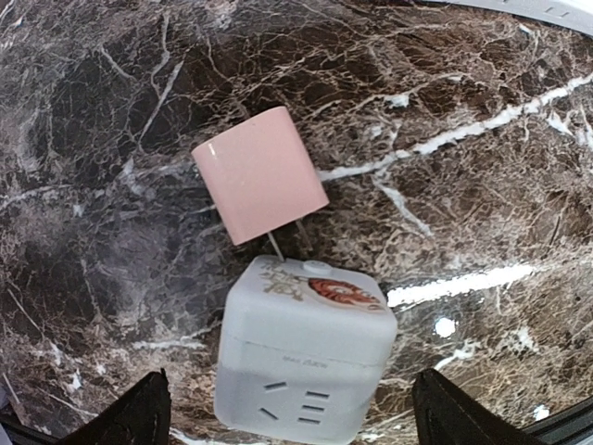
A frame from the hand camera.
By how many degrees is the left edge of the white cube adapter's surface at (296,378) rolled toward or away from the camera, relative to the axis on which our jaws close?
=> 4 degrees away.
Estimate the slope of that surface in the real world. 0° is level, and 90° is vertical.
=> 2 degrees.
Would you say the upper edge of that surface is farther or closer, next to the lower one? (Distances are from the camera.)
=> Closer.
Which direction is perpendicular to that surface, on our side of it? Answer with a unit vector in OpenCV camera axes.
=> x=-0.05, y=0.10, z=-0.99
